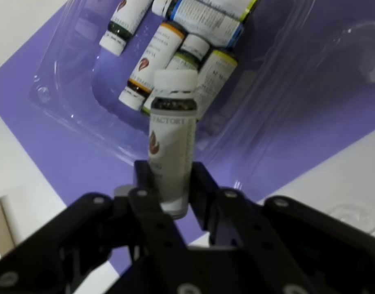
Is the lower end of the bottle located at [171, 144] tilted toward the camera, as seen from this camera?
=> No.
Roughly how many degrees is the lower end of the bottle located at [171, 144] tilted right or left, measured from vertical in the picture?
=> 0 deg.
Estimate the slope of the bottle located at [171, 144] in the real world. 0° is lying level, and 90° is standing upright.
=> 3 deg.
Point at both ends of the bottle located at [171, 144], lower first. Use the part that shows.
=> [172, 218] and [171, 69]
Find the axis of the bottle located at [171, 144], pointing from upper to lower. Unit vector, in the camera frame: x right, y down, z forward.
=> (-0.01, 0.98, 0.18)
